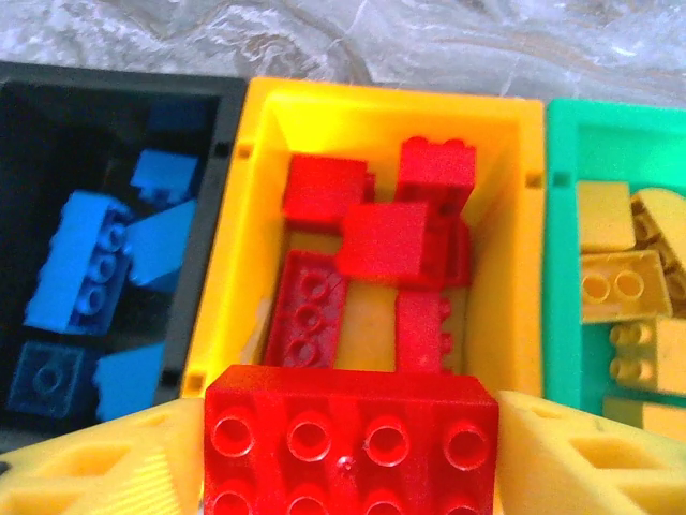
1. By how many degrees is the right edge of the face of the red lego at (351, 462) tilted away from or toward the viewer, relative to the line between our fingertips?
Toward by 1°
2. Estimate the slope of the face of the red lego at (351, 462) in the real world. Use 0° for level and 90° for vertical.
16°
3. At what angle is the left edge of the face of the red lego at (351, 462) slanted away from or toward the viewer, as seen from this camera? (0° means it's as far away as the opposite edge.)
0°
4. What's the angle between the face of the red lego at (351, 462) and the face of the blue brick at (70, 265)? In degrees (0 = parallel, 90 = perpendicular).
16°
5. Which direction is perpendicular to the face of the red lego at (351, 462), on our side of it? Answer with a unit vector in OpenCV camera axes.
x=-0.02, y=0.03, z=-1.00
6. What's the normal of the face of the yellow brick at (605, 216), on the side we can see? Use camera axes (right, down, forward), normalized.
x=-0.06, y=-0.19, z=-0.98
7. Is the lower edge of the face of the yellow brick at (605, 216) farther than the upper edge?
No
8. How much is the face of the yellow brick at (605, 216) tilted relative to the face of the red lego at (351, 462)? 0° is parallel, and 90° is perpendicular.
13°
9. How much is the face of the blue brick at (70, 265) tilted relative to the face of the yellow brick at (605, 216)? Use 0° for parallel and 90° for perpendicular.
3°
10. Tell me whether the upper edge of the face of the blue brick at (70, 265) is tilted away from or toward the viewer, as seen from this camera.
Away
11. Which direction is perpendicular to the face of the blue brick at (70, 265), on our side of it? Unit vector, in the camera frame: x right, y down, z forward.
x=-0.06, y=-0.24, z=-0.97
